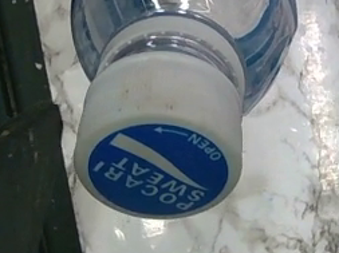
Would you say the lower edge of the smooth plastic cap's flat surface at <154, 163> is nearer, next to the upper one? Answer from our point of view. No.
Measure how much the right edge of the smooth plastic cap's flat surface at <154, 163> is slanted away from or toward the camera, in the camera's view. 7 degrees toward the camera.
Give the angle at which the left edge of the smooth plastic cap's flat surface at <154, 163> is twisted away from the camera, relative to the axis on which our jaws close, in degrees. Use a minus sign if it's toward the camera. 0
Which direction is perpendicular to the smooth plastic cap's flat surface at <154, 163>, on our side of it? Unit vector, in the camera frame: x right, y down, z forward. x=-0.06, y=0.71, z=-0.70
